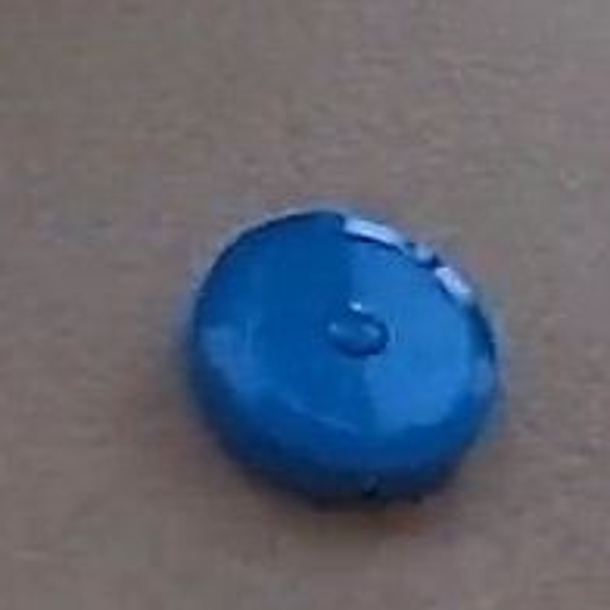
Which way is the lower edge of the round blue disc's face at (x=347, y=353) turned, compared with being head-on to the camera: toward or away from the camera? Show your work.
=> Normal (right, down, forward): (0.27, -0.58, -0.77)
Result: Toward.
